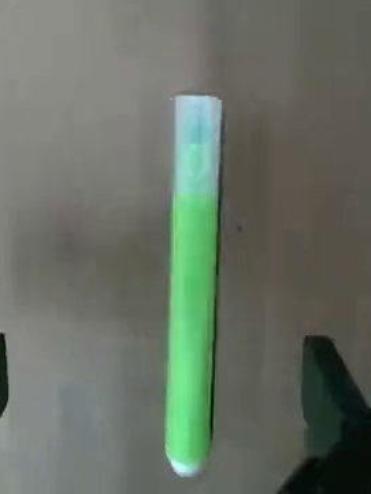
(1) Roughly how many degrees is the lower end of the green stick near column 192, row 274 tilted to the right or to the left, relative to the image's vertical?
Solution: 3 deg to the left.
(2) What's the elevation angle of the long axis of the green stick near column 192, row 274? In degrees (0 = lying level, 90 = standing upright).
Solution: 0 deg.
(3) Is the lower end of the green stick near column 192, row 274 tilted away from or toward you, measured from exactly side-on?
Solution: Away from me.
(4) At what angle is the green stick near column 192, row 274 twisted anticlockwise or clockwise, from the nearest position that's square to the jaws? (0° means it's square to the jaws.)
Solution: 3 deg clockwise.
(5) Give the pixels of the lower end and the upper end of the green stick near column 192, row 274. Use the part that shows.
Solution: column 183, row 475 and column 201, row 96
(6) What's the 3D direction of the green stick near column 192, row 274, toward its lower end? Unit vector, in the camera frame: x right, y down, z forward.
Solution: [-0.04, 0.97, 0.24]
